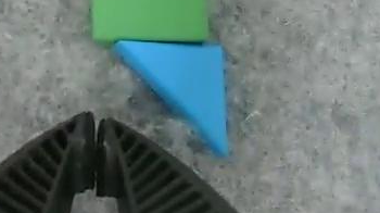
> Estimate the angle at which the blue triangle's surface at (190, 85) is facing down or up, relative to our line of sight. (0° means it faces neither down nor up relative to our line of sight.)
up by 6°
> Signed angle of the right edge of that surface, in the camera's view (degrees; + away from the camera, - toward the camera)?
22
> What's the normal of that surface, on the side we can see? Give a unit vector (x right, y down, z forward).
(0.37, -0.05, -0.93)
